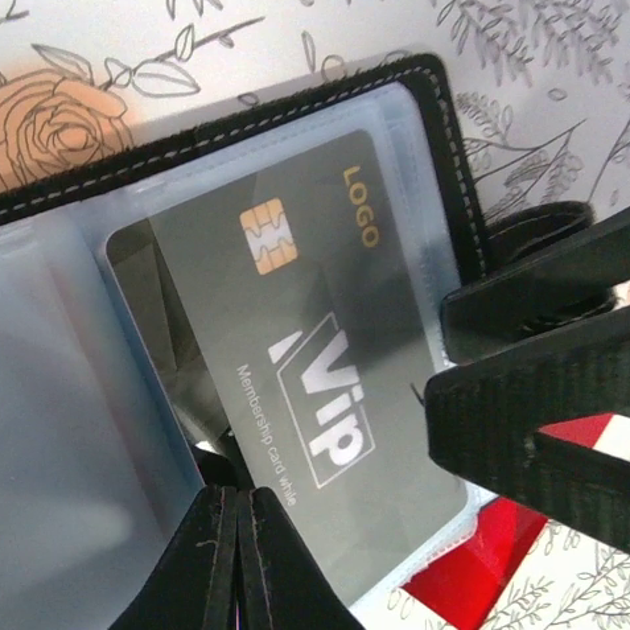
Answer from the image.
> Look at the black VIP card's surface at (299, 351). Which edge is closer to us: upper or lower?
Upper
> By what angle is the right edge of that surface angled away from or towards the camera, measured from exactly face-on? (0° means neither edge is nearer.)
32 deg away
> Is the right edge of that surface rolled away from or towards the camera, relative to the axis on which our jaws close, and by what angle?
26 deg away
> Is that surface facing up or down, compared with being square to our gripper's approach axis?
Up
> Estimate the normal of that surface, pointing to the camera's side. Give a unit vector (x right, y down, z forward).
(0.55, 0.10, -0.83)
